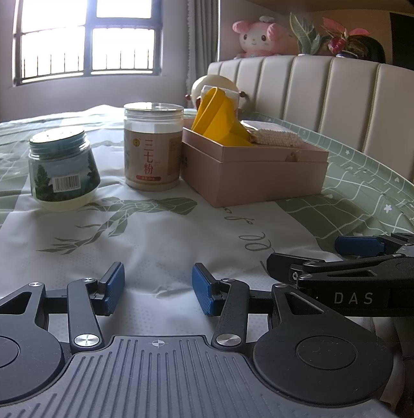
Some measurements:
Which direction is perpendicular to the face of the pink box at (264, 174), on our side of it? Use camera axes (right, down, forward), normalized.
(0.47, 0.39, -0.79)
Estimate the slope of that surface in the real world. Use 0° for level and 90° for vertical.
84 degrees
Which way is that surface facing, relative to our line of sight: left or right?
right
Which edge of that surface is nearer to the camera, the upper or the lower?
upper
